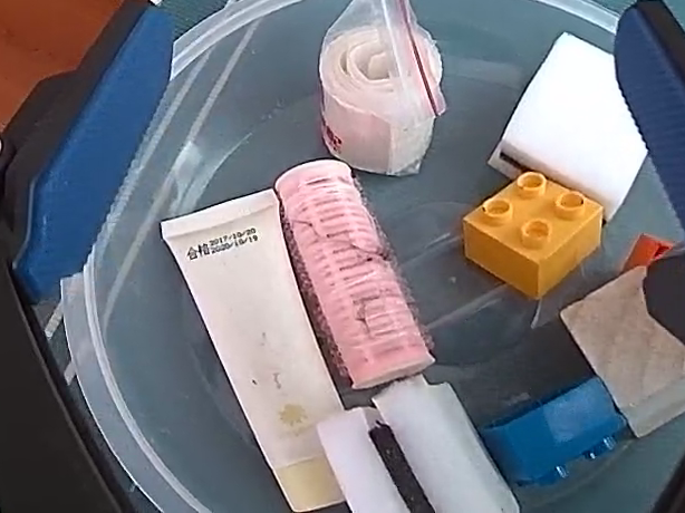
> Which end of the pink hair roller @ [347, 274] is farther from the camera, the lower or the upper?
Upper.
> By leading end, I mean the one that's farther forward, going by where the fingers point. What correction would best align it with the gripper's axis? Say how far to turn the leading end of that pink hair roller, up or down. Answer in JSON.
{"turn": "down", "degrees": 20}
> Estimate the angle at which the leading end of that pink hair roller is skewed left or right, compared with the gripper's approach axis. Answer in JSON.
{"direction": "left", "degrees": 18}
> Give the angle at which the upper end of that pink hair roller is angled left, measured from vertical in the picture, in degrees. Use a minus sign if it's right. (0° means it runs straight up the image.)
18
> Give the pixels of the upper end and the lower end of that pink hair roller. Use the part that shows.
[312, 162] and [385, 383]
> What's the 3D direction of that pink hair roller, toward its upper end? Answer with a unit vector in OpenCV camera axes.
x=-0.26, y=-0.91, z=0.32
